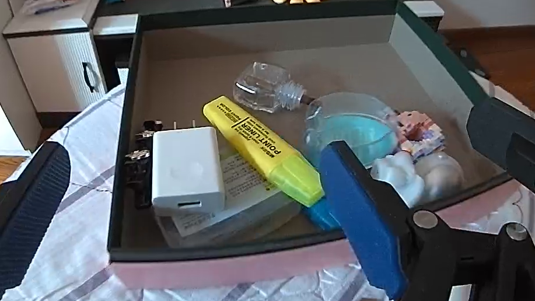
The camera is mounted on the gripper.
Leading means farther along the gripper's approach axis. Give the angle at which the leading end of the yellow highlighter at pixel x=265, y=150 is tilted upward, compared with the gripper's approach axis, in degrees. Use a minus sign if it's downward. 15
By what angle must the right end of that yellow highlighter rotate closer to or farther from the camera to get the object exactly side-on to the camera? Turn it 29 degrees farther from the camera
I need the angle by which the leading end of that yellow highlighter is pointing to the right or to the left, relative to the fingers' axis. 31 degrees to the left
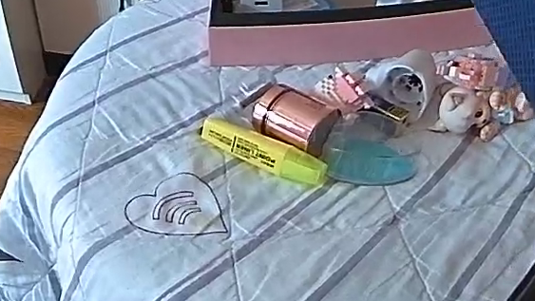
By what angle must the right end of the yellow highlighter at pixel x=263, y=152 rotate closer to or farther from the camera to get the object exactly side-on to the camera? Turn it 25 degrees farther from the camera
